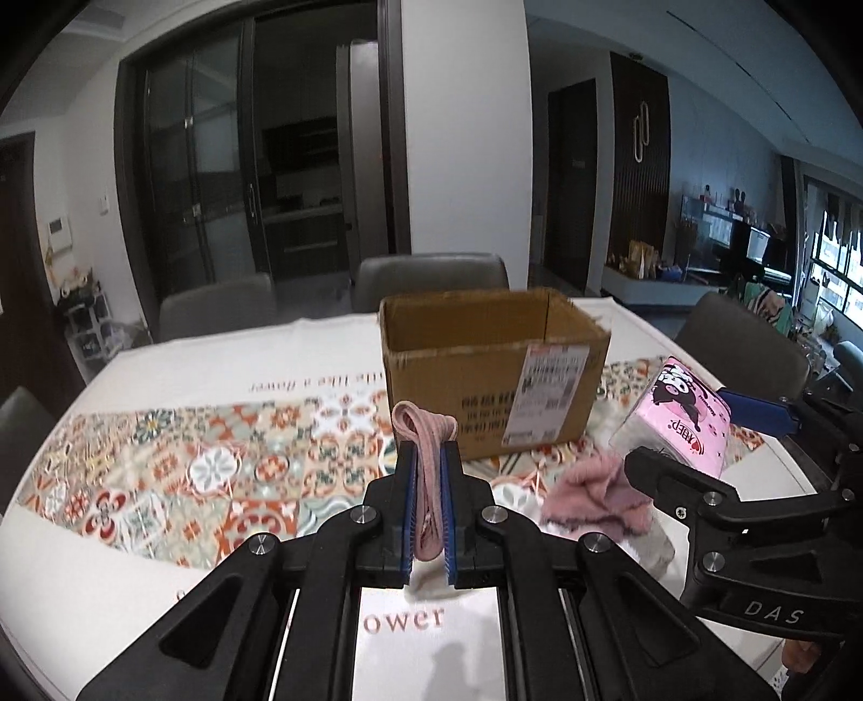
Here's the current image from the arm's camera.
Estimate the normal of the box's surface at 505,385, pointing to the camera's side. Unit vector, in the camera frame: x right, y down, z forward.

(0.15, 0.48, -0.86)

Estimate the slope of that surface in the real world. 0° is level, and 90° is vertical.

89 deg

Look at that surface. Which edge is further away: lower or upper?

The lower edge

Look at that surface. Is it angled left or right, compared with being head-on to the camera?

Right

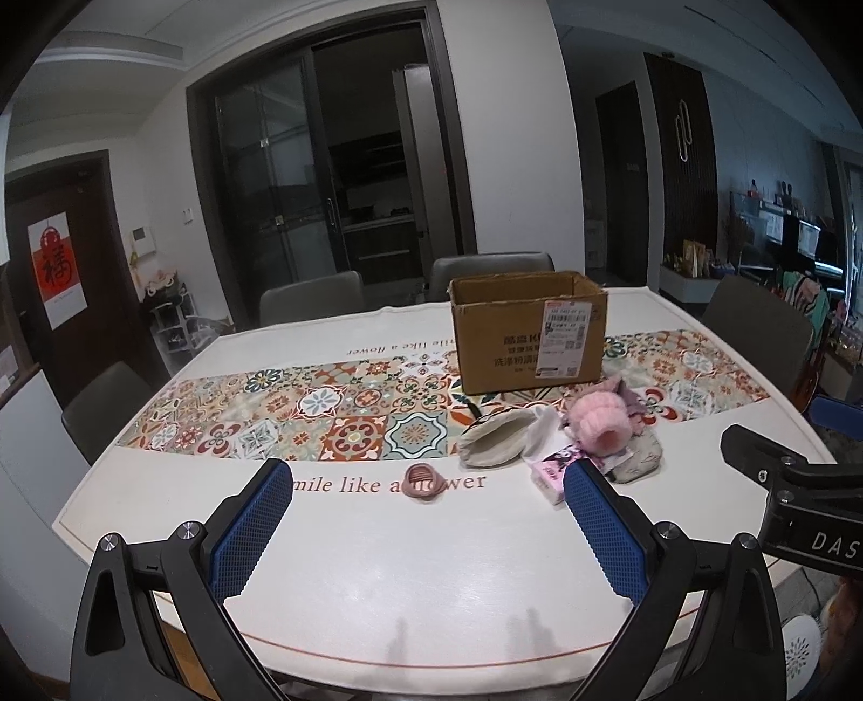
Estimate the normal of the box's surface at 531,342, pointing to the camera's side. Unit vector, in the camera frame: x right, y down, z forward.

(-0.04, 0.46, -0.89)

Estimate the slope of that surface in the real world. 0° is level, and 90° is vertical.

89 deg

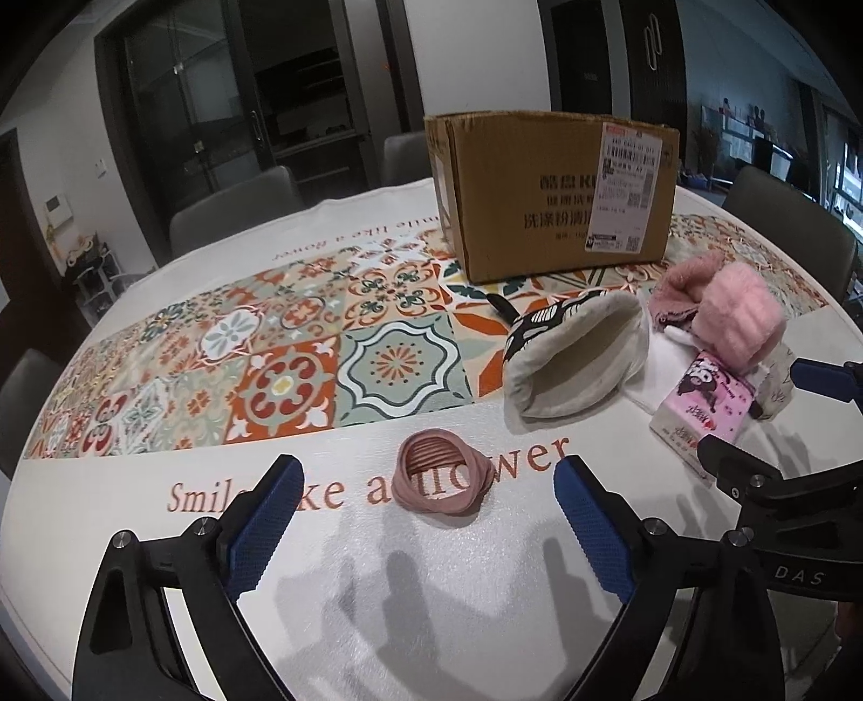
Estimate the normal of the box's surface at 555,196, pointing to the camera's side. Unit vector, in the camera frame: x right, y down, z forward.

(0.13, 0.65, -0.75)

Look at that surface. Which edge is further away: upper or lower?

The lower edge

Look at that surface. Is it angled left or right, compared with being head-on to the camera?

Right

